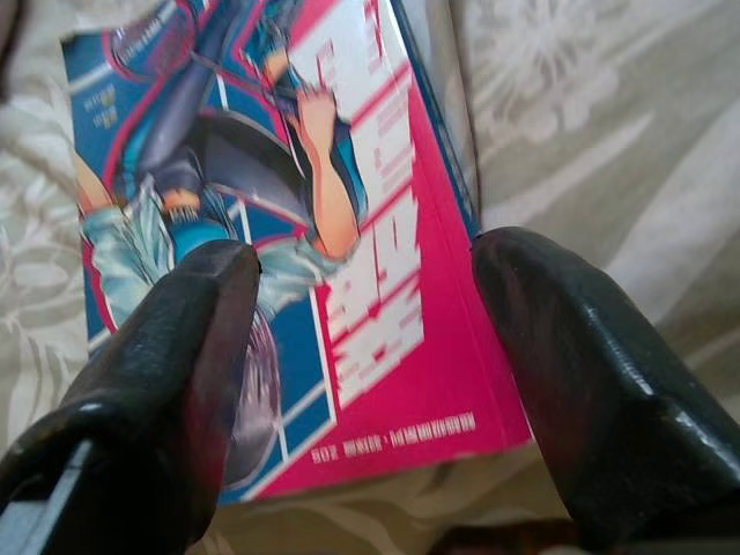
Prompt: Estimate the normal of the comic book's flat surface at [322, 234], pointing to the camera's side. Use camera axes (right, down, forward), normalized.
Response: [-0.41, -0.20, -0.89]

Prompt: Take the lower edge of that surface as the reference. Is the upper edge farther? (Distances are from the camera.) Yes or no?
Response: yes

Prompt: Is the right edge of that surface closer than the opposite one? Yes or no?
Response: yes

